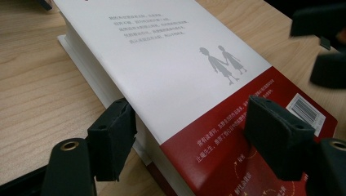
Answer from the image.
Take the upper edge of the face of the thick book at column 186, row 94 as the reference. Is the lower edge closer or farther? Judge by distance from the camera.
closer
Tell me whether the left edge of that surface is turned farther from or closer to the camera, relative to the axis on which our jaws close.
closer to the camera
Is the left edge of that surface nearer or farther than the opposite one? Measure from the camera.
nearer
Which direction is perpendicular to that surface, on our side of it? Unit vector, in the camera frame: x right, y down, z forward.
x=0.30, y=-0.56, z=-0.77
